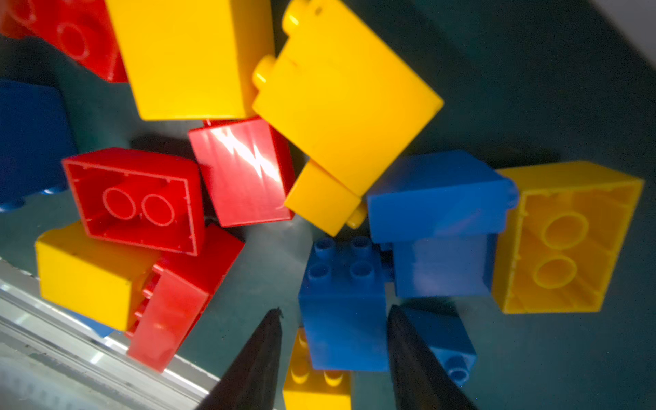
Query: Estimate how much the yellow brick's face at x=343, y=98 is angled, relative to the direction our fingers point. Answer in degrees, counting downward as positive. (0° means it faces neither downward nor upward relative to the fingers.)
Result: -5
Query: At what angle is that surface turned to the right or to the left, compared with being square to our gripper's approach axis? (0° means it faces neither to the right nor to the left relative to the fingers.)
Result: To the left by 6°.
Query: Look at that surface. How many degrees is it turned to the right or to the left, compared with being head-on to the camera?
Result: To the left by 1°.
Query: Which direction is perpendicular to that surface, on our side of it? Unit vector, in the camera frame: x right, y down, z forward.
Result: x=-0.09, y=0.41, z=-0.91
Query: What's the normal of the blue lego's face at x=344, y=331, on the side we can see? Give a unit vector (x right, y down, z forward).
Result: x=-0.09, y=0.39, z=-0.92
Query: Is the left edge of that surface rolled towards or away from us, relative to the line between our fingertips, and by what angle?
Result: Away from us by 5°.
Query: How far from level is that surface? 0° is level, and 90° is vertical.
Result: 3°.
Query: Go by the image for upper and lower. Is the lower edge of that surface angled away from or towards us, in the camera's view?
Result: Away from us.
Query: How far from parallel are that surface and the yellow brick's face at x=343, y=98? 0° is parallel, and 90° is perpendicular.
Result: 2°.
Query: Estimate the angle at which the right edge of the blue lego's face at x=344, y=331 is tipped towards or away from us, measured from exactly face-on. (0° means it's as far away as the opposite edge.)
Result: Towards us by 3°.
